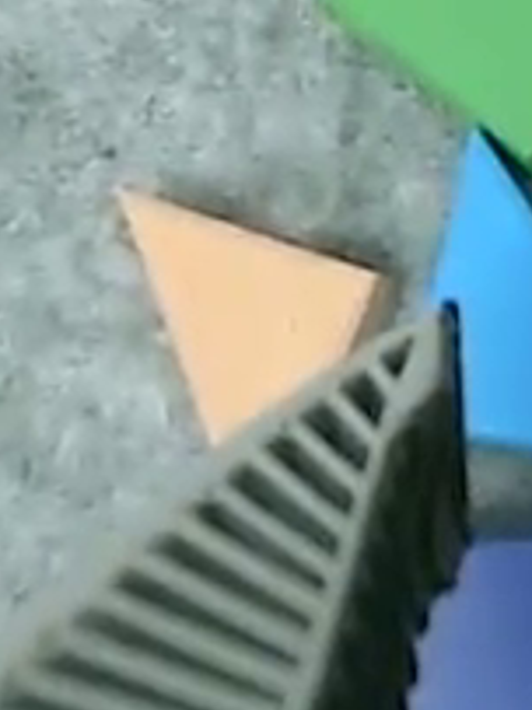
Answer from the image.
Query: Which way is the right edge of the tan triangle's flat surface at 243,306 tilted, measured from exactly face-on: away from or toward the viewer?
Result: Toward the viewer.
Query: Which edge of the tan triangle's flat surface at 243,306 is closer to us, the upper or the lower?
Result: The lower edge.
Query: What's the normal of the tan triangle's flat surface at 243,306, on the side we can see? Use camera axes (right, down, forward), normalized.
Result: [-0.42, -0.10, -0.90]
